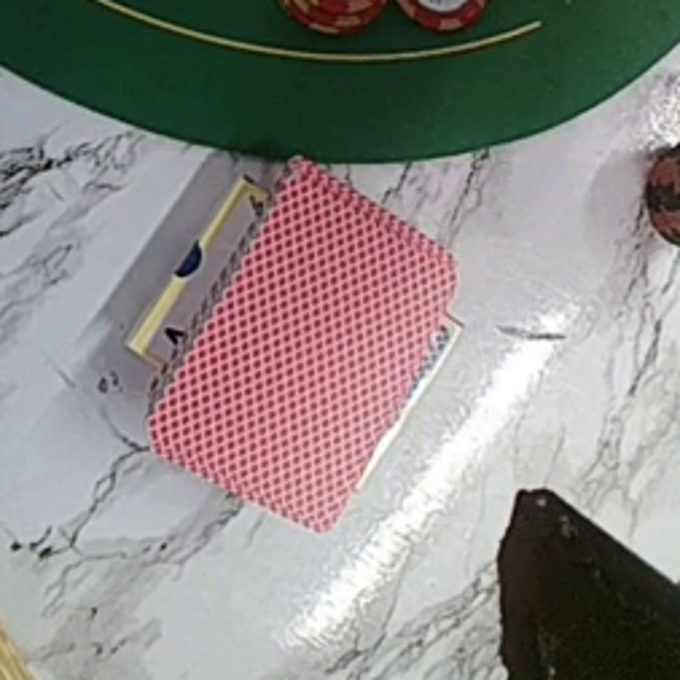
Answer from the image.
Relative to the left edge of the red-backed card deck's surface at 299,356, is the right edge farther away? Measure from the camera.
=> Yes.
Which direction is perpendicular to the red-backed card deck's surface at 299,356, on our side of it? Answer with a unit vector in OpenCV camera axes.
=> [0.26, 0.06, -0.96]
